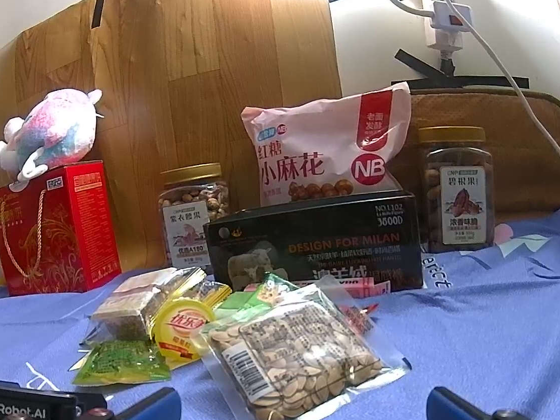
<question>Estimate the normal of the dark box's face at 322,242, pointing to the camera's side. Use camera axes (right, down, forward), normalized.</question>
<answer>[-0.23, 0.12, -0.97]</answer>
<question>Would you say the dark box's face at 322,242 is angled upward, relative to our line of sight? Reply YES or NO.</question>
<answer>NO</answer>
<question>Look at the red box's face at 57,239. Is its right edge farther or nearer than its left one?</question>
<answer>nearer</answer>
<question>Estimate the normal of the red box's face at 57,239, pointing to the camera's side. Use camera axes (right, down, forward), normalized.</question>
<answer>[-0.14, 0.13, -0.98]</answer>
